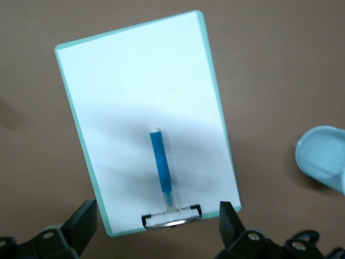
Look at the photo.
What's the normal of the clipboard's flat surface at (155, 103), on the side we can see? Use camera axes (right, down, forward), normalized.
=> x=-0.03, y=0.12, z=-0.99
